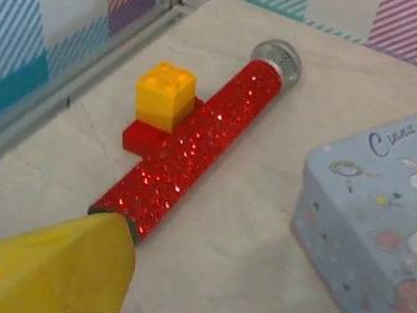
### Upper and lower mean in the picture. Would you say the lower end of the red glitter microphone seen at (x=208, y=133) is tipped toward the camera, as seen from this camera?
yes

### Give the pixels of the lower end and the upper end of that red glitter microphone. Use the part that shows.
(x=111, y=232) and (x=292, y=48)

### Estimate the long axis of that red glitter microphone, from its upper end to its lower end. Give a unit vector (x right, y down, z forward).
[-0.56, 0.63, -0.54]

